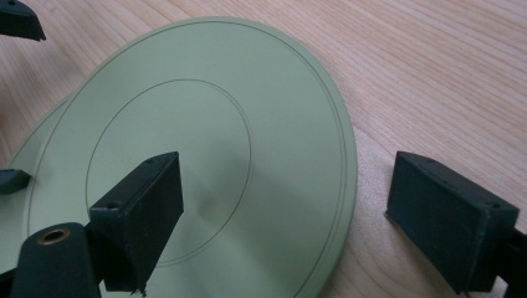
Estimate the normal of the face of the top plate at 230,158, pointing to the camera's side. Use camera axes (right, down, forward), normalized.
(-0.26, -0.30, -0.92)
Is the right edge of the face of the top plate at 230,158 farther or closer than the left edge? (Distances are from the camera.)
closer
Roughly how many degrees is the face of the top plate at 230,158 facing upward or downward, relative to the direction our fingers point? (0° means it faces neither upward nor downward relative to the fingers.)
36 degrees upward
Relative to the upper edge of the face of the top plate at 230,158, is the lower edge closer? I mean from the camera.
yes
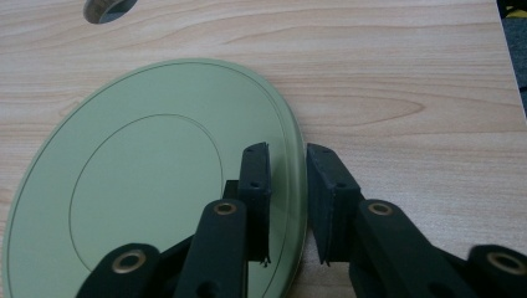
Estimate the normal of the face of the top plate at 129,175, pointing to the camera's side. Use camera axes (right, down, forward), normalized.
(-0.20, -0.39, -0.90)
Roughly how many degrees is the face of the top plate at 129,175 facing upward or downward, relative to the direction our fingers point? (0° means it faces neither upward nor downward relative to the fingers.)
41 degrees upward
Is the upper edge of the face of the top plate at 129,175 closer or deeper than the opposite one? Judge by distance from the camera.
deeper
